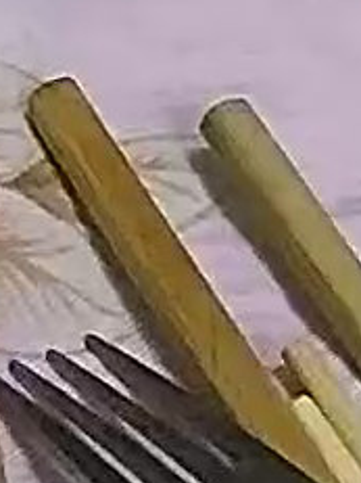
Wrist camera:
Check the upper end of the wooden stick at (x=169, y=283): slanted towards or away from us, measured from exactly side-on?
Away.
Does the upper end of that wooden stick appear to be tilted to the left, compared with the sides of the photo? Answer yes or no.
Yes.
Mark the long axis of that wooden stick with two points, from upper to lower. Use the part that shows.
(x=35, y=88) and (x=303, y=478)
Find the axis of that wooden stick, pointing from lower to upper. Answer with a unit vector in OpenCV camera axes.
x=-0.52, y=-0.74, z=0.41
